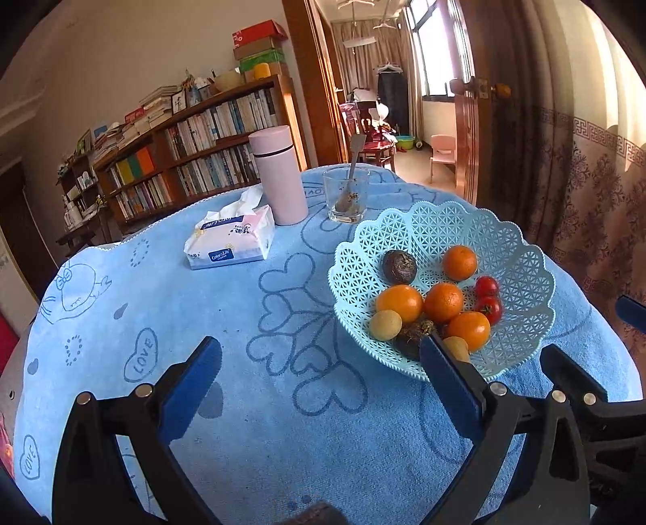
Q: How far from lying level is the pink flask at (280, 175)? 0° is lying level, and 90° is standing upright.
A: 87 deg
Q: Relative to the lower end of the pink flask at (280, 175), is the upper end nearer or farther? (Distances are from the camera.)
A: nearer
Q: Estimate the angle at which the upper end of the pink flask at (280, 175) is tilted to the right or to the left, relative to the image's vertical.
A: to the left by 17 deg
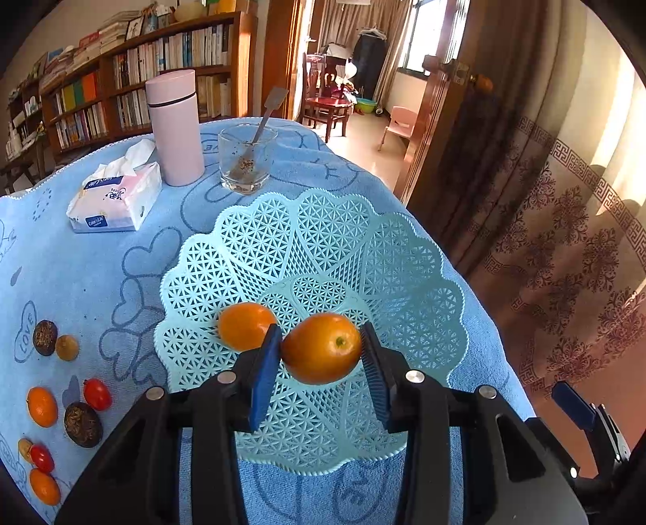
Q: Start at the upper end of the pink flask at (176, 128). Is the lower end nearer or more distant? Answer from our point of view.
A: more distant
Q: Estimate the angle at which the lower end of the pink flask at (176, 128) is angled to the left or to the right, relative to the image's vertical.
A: to the right by 6 deg
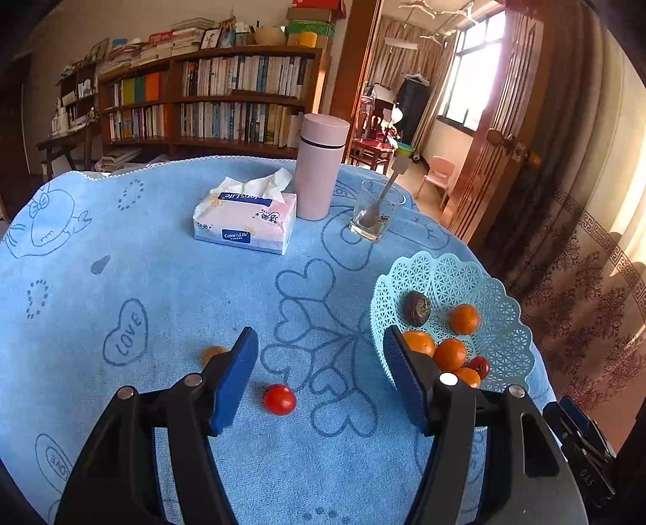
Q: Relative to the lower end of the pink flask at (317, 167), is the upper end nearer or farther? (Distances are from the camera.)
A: nearer
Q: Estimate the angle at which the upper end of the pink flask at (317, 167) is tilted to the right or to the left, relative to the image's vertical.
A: to the right by 9 deg
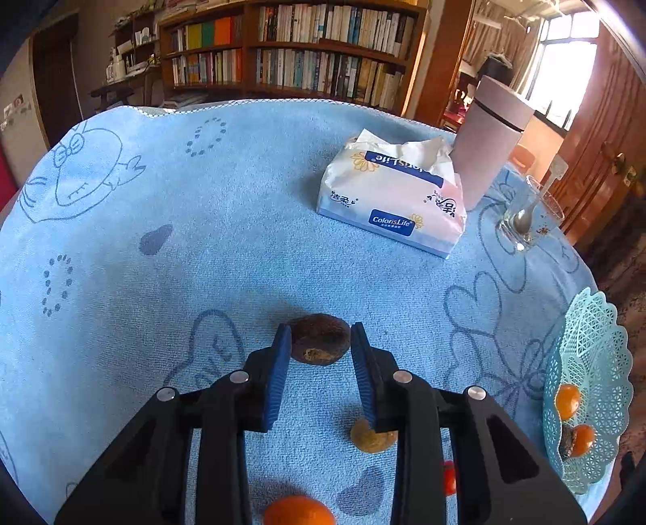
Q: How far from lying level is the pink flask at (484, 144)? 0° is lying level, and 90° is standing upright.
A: 77 deg
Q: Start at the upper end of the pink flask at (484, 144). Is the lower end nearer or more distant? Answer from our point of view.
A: more distant
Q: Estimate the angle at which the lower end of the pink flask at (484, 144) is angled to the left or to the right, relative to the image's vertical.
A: to the left by 14 deg
